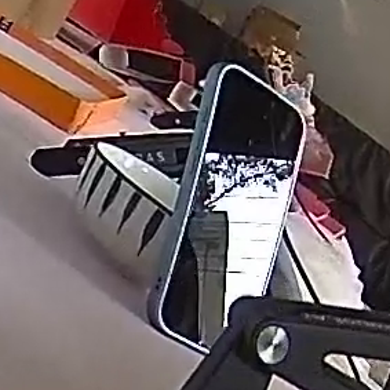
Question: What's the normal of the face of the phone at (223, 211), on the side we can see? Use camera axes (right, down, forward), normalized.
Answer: (0.64, 0.07, -0.77)

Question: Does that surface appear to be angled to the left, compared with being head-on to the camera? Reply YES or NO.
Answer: NO

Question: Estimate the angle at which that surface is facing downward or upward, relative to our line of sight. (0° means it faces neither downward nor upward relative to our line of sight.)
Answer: 7° down

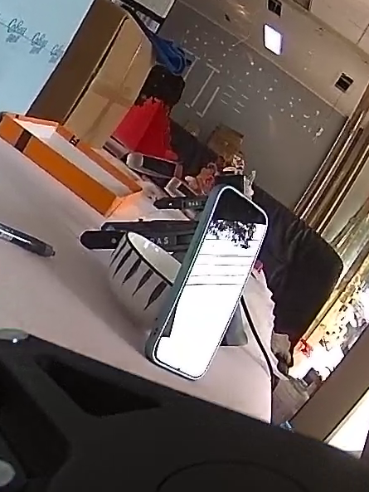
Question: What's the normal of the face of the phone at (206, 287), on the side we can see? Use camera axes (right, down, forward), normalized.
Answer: (0.66, 0.15, -0.74)

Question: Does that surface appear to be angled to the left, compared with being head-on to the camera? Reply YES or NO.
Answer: NO

